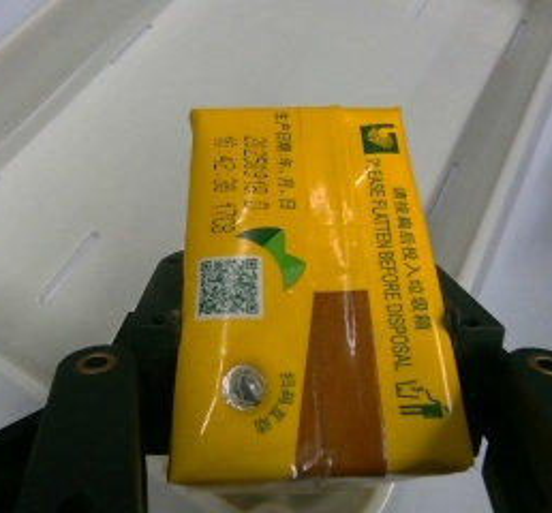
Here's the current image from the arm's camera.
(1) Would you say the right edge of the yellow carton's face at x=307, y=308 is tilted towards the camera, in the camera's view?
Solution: no
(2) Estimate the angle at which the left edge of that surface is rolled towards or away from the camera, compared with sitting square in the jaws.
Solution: 2° towards the camera
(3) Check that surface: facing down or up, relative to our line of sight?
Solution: up
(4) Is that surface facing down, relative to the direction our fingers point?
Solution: no
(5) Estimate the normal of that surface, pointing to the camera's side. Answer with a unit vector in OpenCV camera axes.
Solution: [0.08, -0.41, -0.91]
